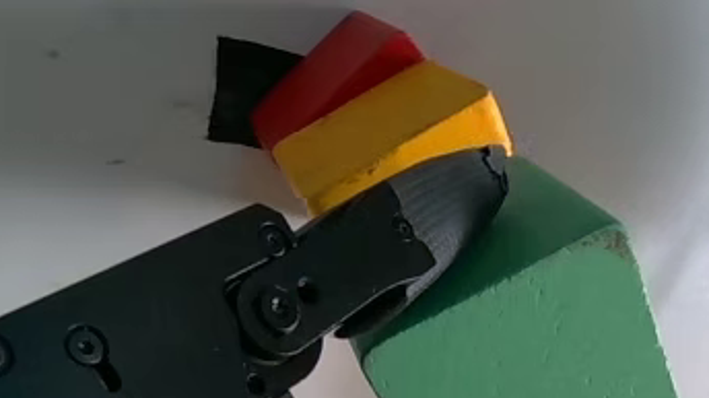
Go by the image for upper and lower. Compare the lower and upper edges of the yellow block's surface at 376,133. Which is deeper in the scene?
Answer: Upper.
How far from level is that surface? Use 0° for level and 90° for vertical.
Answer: 88°.
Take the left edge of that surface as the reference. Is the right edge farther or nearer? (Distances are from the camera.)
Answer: Nearer.
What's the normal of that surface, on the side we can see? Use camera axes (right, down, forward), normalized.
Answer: x=-0.42, y=-0.83, z=-0.37
